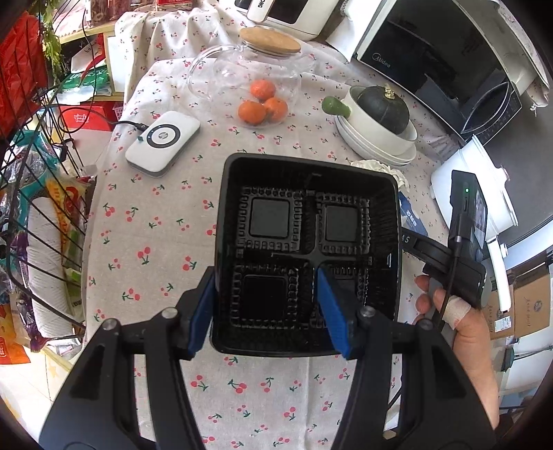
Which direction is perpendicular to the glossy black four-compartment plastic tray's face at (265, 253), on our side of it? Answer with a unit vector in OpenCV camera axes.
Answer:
x=0.12, y=-0.16, z=-0.98
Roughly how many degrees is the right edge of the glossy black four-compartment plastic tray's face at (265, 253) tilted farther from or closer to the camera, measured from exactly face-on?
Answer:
4 degrees farther from the camera
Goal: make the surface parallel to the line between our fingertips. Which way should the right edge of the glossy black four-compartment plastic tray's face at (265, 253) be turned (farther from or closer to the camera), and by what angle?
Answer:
turn it 4 degrees closer to the camera
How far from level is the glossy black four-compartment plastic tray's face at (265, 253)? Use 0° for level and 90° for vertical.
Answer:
18 degrees
